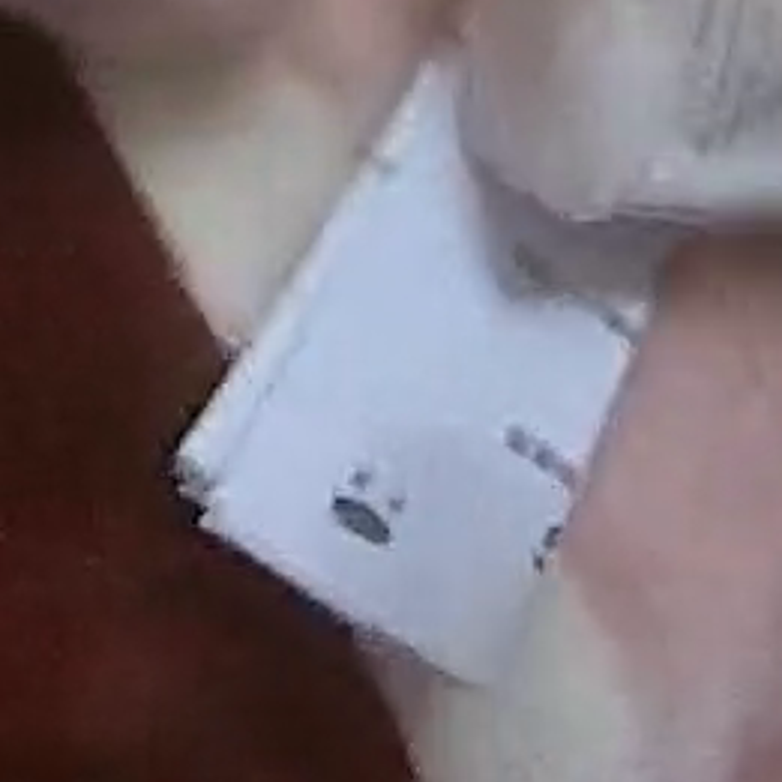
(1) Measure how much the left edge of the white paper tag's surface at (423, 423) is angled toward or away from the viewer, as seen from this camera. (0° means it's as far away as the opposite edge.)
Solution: Toward by 27°
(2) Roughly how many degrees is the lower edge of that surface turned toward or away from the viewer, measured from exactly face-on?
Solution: Toward by 16°
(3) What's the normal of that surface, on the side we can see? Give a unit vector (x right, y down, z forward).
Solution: x=0.43, y=-0.25, z=-0.87
